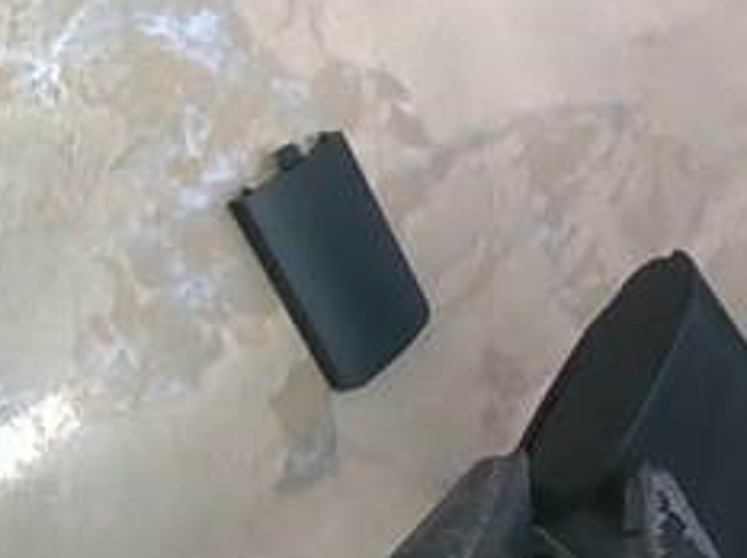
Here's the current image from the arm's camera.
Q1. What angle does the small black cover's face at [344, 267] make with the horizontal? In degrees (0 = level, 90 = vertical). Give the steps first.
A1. Normal (right, down, forward): (0.67, -0.09, -0.74)
Up: (0.69, -0.11, -0.72)
Result: 2 degrees.

